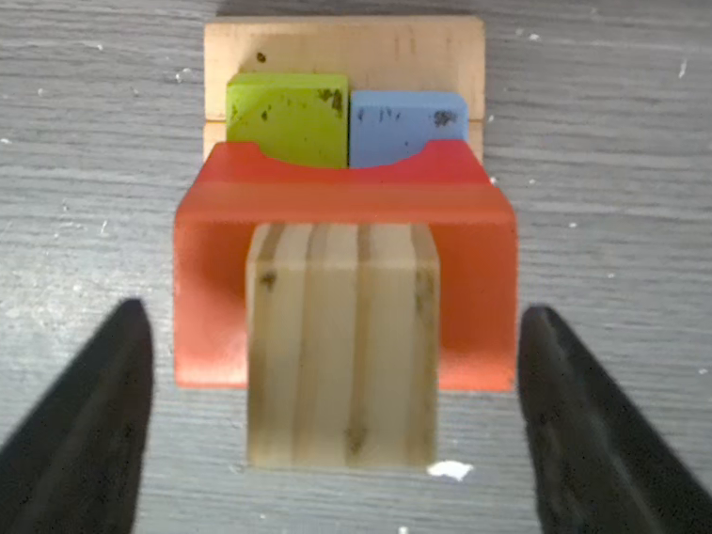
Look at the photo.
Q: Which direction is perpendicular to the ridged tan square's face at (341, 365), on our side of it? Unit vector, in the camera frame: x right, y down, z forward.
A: [0.00, 0.35, -0.94]
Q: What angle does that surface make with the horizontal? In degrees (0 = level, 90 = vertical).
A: 6 degrees
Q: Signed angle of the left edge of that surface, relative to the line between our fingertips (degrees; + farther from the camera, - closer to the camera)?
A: 2
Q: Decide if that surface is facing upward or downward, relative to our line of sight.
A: down
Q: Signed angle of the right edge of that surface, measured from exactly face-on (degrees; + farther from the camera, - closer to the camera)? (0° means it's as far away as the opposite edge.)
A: -2
